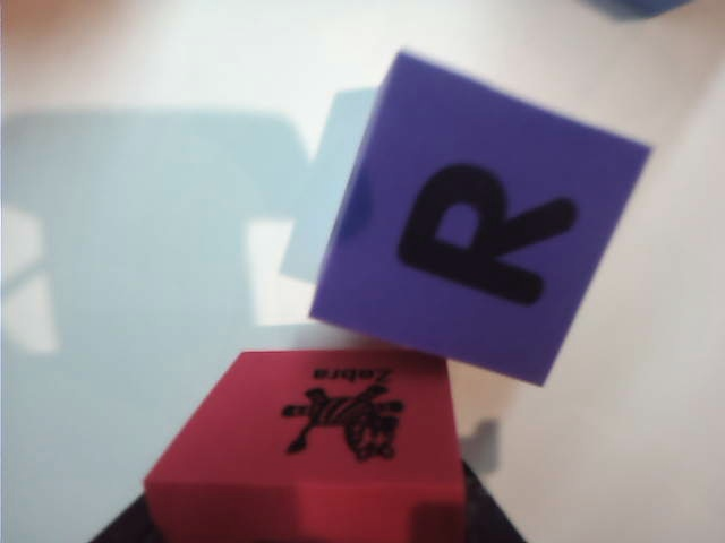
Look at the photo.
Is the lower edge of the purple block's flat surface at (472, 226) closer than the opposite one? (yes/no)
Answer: No
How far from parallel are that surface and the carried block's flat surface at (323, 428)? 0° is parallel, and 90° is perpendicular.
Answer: 89 degrees
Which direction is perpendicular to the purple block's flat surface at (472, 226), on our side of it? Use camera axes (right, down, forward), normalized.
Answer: [0.03, 0.24, -0.97]
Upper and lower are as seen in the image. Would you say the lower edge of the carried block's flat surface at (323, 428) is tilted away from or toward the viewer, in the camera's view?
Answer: Toward
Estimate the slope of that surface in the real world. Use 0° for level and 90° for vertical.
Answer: 89 degrees
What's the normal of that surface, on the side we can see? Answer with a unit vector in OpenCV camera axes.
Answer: [-0.02, -0.97, -0.25]
